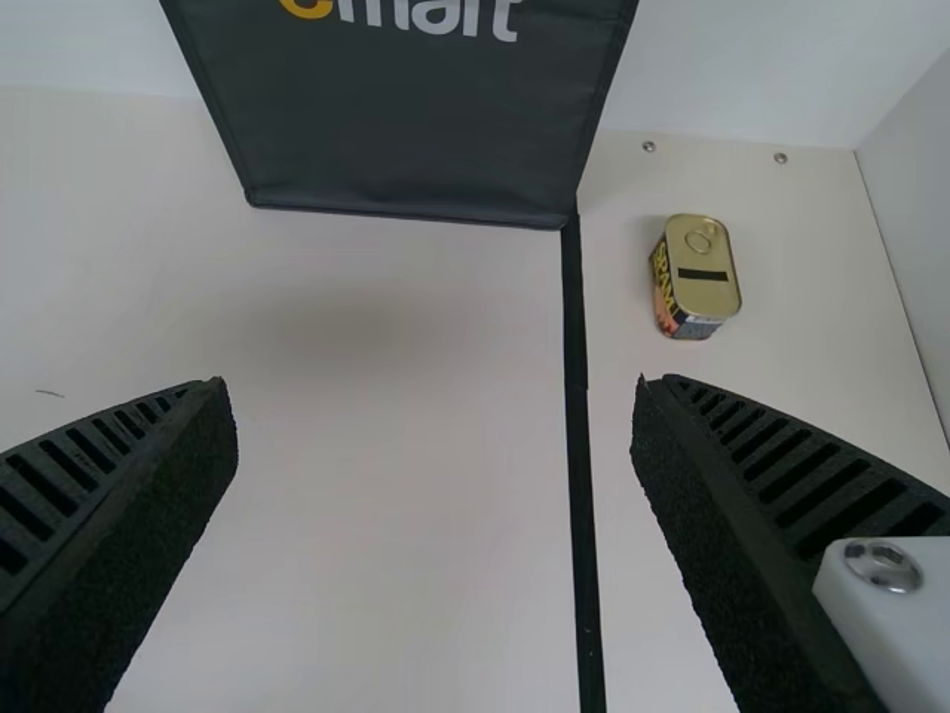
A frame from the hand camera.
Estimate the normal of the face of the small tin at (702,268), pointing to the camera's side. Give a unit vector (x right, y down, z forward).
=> [0.05, -0.44, -0.90]
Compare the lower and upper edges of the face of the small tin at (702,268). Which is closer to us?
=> the lower edge
